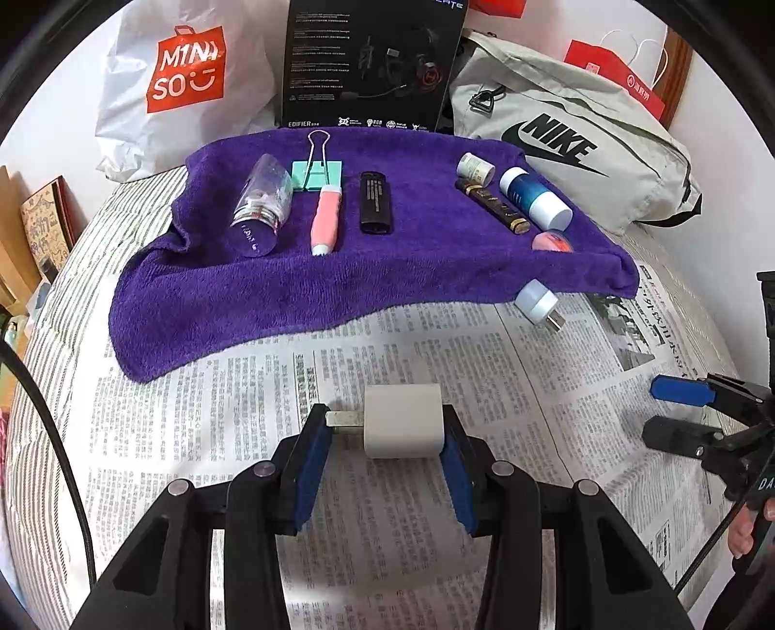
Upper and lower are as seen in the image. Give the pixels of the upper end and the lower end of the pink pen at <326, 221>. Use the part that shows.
<332, 186> and <321, 256>
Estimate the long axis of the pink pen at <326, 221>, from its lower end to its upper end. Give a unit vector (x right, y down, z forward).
(-0.06, -0.81, 0.58)
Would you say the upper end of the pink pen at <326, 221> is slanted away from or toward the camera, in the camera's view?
away from the camera
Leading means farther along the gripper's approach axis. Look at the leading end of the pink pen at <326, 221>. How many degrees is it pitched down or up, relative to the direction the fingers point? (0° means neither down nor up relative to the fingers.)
up by 43 degrees
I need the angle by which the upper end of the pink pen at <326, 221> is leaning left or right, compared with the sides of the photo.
right by 9 degrees
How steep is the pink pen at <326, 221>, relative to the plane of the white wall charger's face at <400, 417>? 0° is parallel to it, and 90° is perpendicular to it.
3 degrees
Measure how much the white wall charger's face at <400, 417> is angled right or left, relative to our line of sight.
right by 5 degrees
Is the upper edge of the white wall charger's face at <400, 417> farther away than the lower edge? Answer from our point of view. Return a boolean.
true
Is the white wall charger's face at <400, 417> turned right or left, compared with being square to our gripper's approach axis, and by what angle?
right by 1 degree
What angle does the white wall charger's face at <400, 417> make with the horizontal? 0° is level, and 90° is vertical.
9 degrees
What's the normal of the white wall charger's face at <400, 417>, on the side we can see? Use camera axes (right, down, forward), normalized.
(0.04, -0.54, -0.84)
